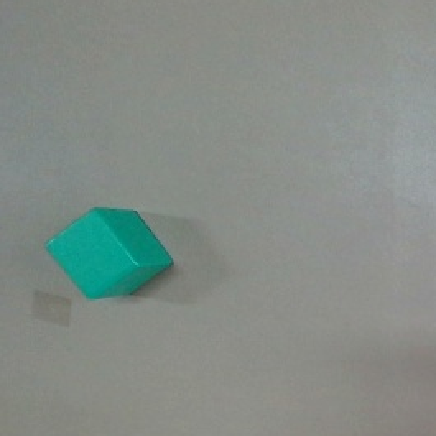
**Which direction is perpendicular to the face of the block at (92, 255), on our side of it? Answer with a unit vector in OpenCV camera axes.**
[-0.42, 0.03, -0.91]

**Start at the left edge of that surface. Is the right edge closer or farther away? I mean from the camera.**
closer

